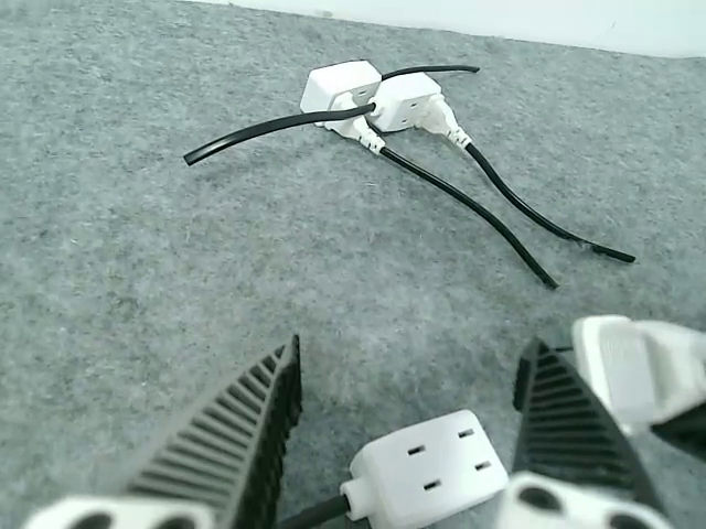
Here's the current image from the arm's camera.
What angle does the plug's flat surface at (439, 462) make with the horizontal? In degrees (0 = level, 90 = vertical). 1 deg.
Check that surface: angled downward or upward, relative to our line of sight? Up.
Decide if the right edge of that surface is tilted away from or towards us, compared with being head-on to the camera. Away.
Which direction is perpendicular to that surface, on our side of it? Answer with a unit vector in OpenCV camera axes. x=0.24, y=-0.62, z=-0.74
